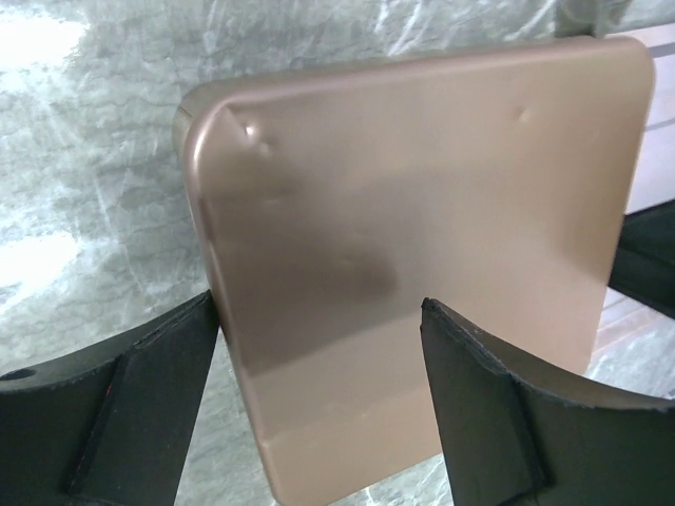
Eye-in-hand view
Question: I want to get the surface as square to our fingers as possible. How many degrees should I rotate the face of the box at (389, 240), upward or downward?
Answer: Turn it 26 deg downward

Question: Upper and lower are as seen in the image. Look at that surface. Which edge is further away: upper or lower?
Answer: The lower edge

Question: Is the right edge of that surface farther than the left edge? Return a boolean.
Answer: True

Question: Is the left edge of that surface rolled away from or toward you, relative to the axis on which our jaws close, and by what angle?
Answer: 23 deg toward me

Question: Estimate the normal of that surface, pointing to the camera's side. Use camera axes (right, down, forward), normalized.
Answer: (0.38, 0.38, -0.84)

